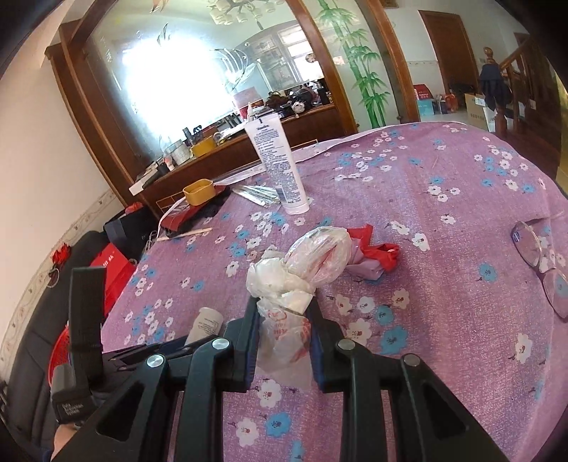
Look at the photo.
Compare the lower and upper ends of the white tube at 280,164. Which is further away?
lower
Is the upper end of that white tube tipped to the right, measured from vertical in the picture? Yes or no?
no
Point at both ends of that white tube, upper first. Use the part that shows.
259,116 and 300,214
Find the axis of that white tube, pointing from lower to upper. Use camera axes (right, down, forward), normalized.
x=-0.36, y=-0.81, z=-0.47
